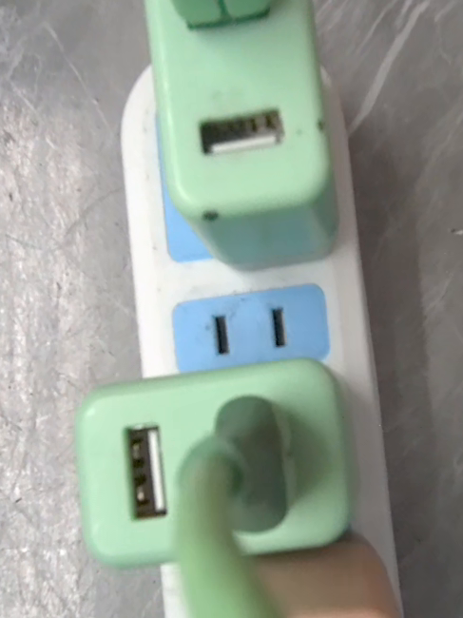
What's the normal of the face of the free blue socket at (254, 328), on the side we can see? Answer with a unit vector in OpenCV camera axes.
(-0.15, -0.12, -0.98)
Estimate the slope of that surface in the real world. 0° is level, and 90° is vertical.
1°
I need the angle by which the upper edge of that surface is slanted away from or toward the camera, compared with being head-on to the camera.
away by 6°
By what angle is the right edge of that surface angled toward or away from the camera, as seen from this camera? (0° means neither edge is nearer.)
toward by 7°
